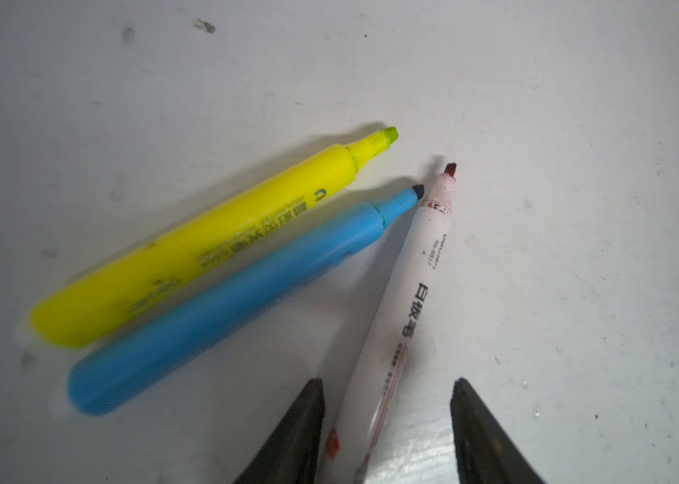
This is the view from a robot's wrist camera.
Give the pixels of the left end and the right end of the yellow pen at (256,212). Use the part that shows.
(38,337) and (397,131)
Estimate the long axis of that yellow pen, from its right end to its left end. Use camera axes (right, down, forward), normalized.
(-0.82, 0.54, -0.19)
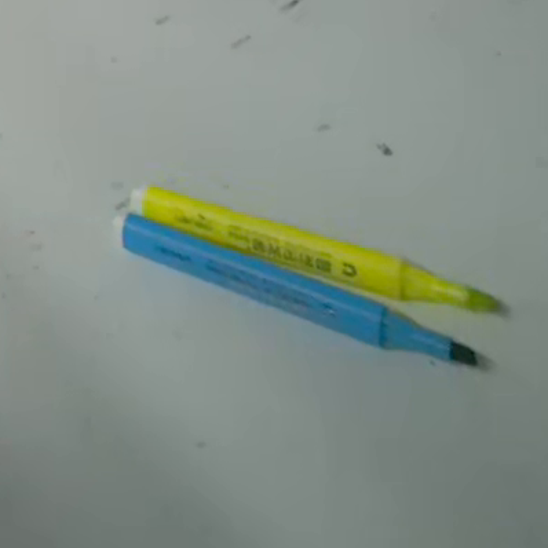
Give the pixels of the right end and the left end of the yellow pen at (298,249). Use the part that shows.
(501,311) and (132,199)
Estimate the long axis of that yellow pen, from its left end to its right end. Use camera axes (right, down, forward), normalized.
(0.96, 0.22, -0.17)
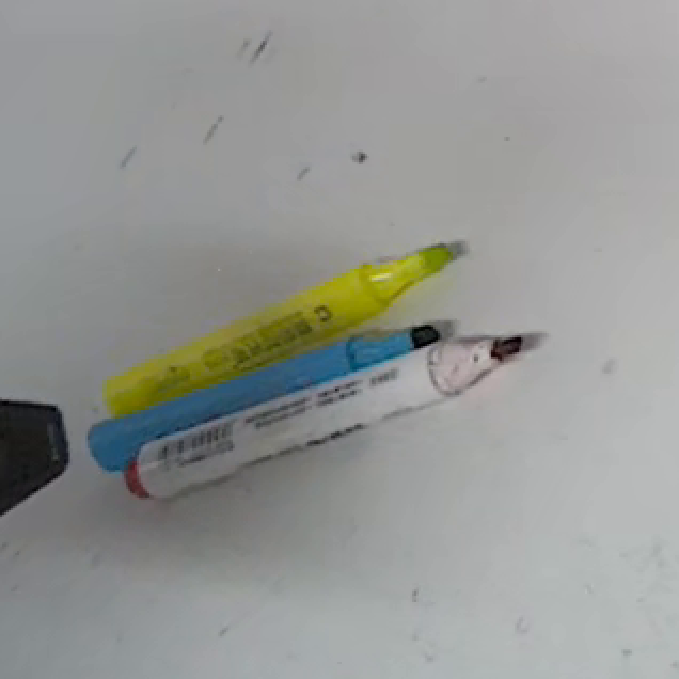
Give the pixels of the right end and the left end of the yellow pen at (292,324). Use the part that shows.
(461,251) and (105,406)
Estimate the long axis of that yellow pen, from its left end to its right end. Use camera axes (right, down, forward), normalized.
(0.81, -0.34, -0.48)
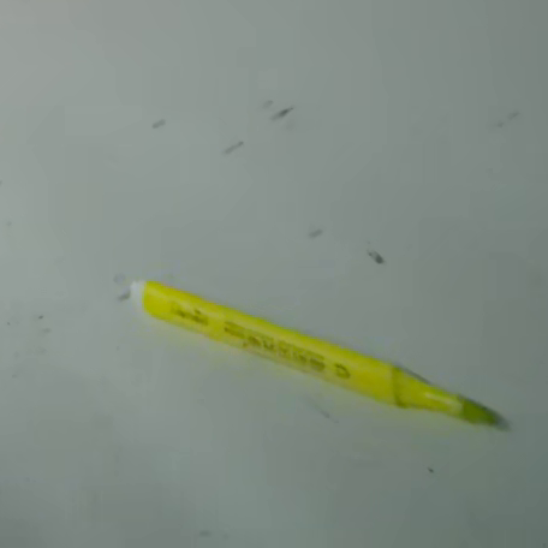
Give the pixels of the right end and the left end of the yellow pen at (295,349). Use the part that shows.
(501,423) and (132,291)
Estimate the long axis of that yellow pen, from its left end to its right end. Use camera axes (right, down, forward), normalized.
(0.96, 0.17, -0.23)
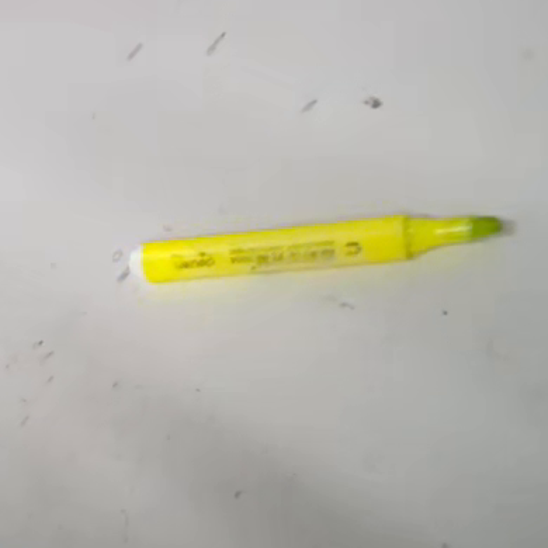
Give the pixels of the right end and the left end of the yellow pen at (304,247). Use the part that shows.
(502,227) and (133,265)
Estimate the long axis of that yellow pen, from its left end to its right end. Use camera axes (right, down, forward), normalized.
(0.97, -0.06, -0.22)
